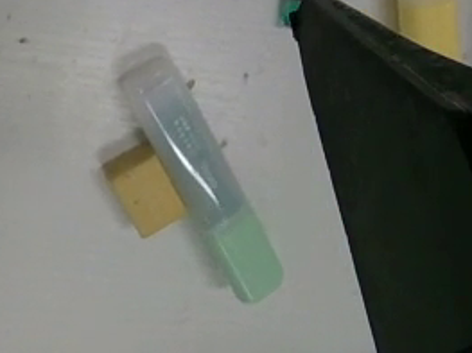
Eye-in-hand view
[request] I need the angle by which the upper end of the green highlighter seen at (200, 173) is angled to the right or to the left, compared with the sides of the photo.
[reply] left by 27°
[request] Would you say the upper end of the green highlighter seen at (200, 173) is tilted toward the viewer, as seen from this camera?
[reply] yes
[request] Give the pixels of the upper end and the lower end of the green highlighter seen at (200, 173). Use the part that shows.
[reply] (143, 63) and (264, 297)
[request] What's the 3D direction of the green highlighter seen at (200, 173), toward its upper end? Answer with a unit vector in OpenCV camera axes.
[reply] [-0.37, -0.74, -0.56]
